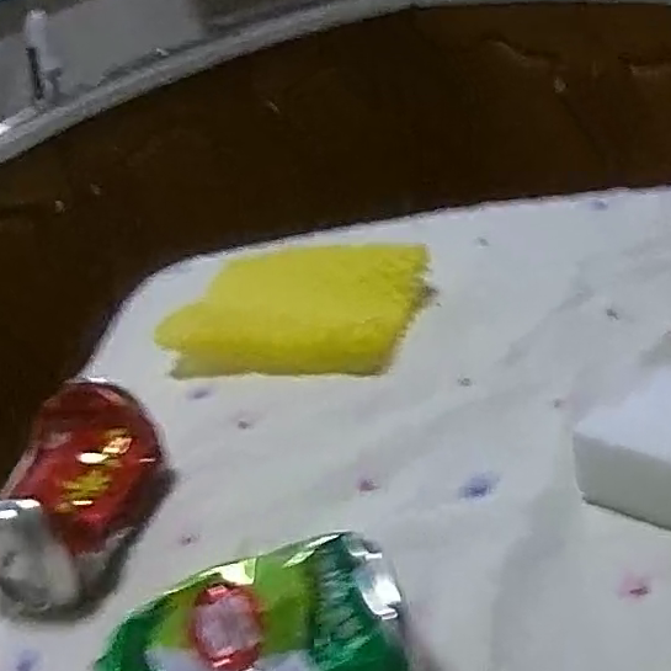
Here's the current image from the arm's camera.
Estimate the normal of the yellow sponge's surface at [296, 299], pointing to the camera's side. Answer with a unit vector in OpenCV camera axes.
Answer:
(-0.25, -0.81, -0.53)
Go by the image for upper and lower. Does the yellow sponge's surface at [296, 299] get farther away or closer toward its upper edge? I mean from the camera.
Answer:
farther away
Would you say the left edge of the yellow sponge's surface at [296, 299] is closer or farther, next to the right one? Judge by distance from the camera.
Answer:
farther
